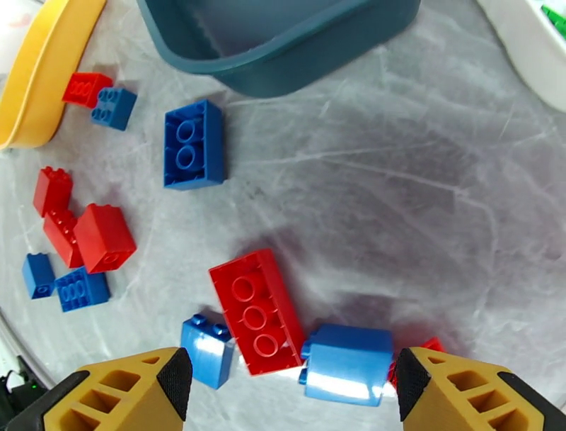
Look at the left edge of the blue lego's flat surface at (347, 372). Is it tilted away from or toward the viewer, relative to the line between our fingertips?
Away
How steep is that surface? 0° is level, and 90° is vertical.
1 degree
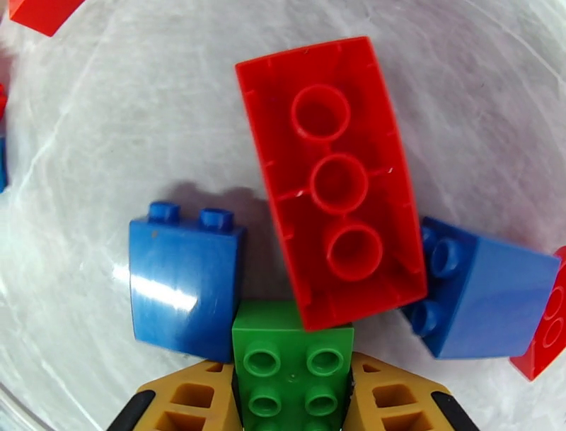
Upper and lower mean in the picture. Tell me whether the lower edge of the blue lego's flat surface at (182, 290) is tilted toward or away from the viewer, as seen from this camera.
Away
